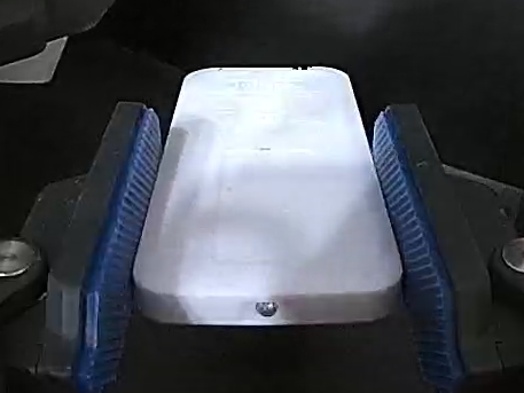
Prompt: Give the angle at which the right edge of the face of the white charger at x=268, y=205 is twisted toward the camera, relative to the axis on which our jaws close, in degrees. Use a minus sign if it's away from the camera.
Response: 1

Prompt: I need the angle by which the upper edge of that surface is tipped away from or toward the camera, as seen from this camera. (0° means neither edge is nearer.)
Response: away from the camera by 39°

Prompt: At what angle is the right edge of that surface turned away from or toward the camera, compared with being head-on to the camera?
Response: toward the camera by 1°

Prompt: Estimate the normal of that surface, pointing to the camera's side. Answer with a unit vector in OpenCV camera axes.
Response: (-0.02, -0.64, -0.77)

